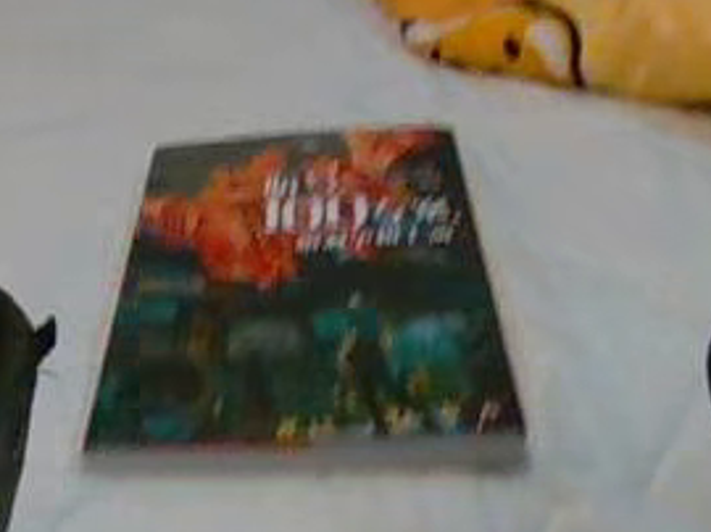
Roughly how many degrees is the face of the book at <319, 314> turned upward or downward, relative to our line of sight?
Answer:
52 degrees up
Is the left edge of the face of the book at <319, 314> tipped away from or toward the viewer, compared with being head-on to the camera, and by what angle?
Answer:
6 degrees away
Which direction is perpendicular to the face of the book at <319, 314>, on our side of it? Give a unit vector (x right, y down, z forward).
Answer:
[-0.04, -0.81, -0.58]
